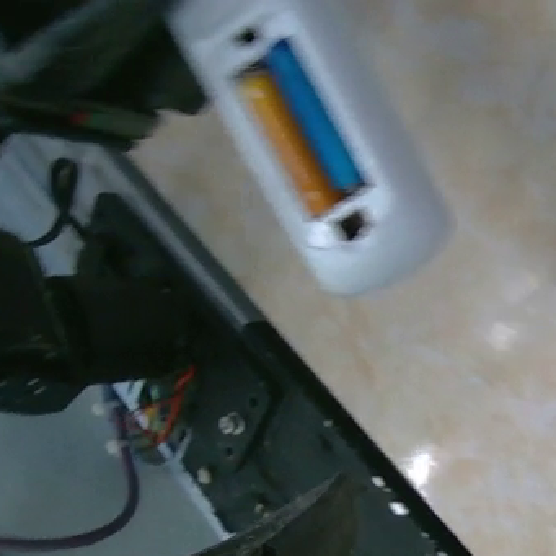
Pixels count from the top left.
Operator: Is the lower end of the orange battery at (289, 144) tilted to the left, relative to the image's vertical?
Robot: no
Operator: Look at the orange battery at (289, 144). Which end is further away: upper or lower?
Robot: the upper end
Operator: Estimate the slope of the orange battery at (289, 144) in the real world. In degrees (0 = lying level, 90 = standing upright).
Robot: 13 degrees
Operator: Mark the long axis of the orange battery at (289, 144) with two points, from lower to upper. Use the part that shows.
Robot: (326, 212) and (250, 71)
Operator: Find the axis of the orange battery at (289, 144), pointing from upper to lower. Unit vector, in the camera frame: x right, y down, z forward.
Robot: (0.45, 0.88, -0.17)
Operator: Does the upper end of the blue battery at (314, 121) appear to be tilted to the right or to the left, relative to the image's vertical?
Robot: to the left
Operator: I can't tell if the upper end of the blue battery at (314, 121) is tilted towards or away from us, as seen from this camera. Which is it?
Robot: away from us
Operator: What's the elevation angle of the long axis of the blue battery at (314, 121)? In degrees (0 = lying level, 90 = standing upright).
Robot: 14 degrees
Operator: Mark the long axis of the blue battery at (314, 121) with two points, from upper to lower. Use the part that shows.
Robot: (272, 46) and (353, 191)
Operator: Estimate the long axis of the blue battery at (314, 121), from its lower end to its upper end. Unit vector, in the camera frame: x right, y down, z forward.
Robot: (-0.47, -0.87, 0.17)
